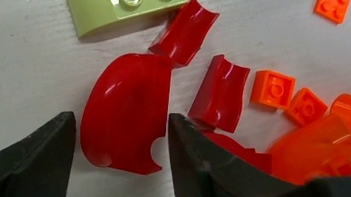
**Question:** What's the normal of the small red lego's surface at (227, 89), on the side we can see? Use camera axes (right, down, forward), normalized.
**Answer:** x=0.35, y=-0.26, z=-0.90

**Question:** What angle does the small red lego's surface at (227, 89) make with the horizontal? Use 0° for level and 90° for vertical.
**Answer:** 17 degrees

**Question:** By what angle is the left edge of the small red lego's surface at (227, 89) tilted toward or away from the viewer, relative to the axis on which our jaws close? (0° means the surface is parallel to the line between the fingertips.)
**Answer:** Toward the viewer by 15 degrees

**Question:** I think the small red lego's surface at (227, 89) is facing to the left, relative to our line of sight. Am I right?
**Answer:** Nope

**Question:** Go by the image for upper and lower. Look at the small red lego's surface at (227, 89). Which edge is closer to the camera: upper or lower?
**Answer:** The lower edge

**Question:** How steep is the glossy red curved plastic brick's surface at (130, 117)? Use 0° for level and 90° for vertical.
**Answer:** 9 degrees

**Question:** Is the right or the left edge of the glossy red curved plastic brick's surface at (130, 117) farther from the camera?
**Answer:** The right edge

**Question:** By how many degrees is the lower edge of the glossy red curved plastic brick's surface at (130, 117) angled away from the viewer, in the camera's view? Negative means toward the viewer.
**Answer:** 7

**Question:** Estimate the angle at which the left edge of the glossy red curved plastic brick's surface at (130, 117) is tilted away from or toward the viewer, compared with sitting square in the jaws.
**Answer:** Toward the viewer by 19 degrees

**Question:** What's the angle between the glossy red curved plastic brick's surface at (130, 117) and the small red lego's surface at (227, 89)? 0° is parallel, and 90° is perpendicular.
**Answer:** 20 degrees

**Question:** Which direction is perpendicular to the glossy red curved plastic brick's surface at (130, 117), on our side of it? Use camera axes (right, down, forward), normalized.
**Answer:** x=0.42, y=0.07, z=-0.90

